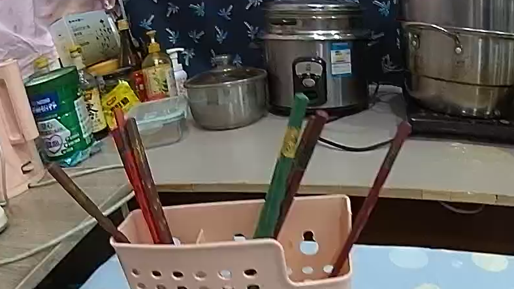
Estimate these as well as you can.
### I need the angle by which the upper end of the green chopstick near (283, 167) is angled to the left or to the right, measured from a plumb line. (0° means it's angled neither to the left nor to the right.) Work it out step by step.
Ends: upper (304, 94); lower (262, 240)
Axis, lower to upper (right, down, forward): x=0.21, y=-0.89, z=-0.39
Up: x=-0.13, y=-0.94, z=-0.33
Result: 20 degrees to the right

